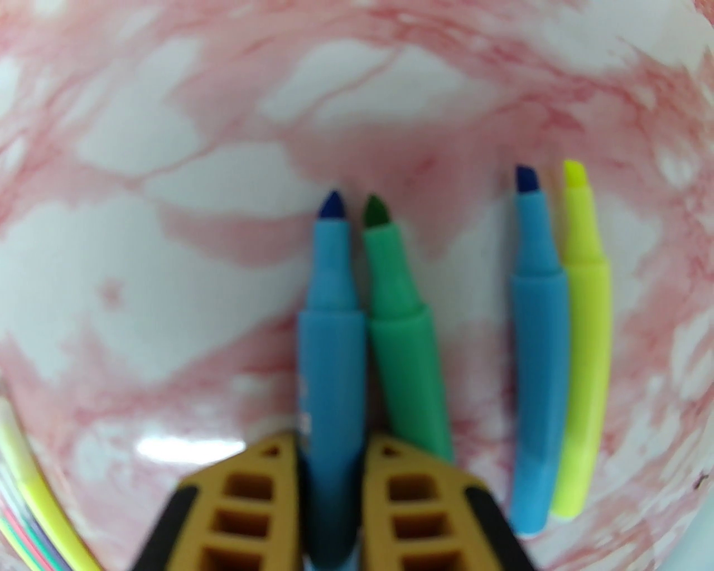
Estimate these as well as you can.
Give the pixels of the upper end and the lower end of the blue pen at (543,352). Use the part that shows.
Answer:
(523,165) and (524,534)
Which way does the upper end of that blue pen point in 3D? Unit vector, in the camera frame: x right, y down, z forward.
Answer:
x=-0.17, y=-0.97, z=-0.14
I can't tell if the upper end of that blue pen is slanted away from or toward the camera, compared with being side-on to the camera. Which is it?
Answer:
Toward
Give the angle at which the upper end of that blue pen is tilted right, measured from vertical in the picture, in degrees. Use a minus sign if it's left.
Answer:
0
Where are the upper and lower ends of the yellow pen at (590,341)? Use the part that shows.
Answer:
(570,160) and (566,518)
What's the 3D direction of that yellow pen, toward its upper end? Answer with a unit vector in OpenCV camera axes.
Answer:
x=-0.18, y=-0.98, z=-0.12
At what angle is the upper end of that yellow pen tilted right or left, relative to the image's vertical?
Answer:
1° right
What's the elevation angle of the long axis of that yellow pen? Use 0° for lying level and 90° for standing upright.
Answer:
4°
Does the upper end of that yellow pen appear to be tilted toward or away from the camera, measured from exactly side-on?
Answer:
Toward
